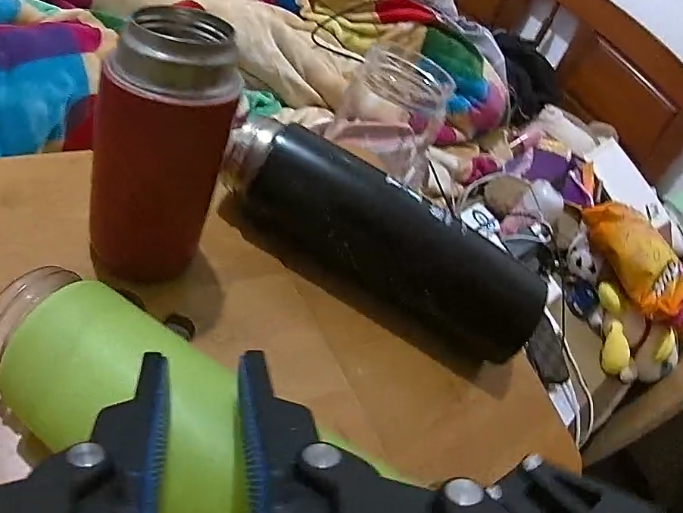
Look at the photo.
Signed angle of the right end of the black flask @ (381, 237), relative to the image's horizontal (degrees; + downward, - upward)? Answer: 33
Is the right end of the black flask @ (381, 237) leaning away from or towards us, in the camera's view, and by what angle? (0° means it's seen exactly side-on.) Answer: Away by 5°
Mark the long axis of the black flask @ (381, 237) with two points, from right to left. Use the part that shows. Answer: (529, 338) and (225, 144)
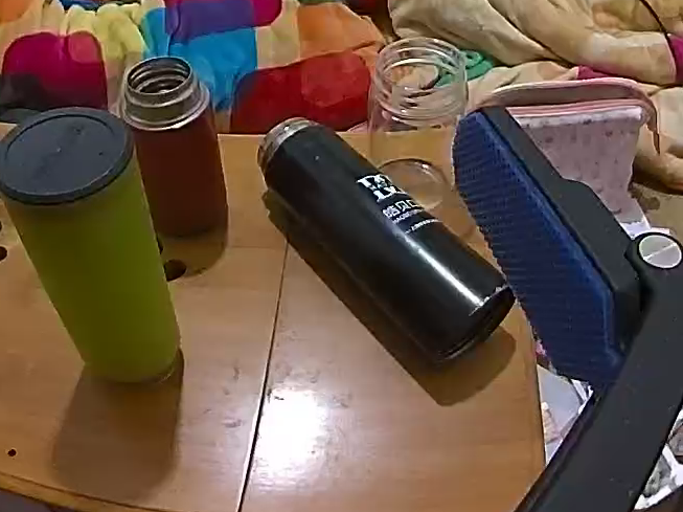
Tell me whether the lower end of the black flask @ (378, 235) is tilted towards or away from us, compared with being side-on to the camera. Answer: Towards
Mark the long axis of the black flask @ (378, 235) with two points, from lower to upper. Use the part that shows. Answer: (483, 339) and (272, 127)
